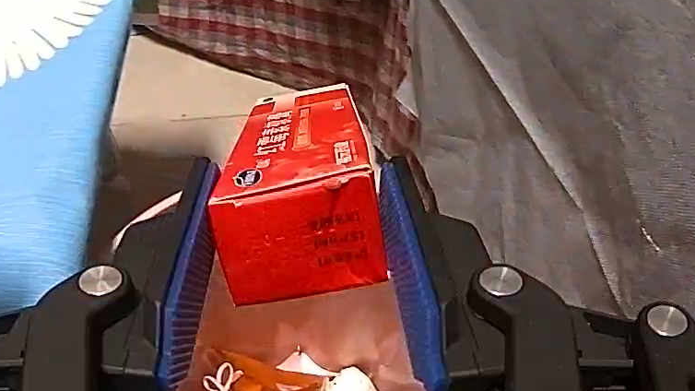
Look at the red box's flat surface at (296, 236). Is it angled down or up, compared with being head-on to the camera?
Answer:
down
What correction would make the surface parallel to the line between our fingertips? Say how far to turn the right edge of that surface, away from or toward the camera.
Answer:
turn it away from the camera by 2°
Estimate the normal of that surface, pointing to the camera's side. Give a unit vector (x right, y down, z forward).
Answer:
[0.06, 0.33, -0.94]
